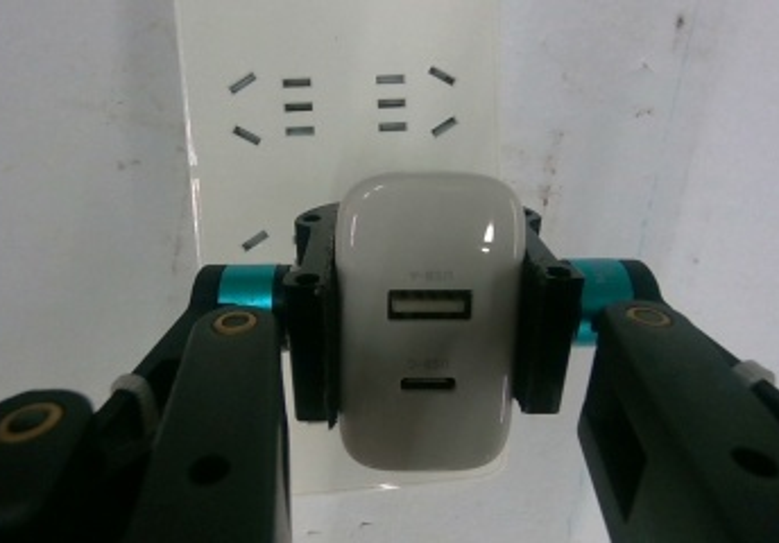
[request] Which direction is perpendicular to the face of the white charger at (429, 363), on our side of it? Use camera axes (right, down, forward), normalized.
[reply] [0.02, 0.23, -0.97]
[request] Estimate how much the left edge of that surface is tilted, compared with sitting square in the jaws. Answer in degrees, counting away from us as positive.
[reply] 1
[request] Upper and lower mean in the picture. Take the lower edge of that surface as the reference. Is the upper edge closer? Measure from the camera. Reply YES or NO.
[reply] YES
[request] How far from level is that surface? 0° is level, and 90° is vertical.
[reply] 9°.
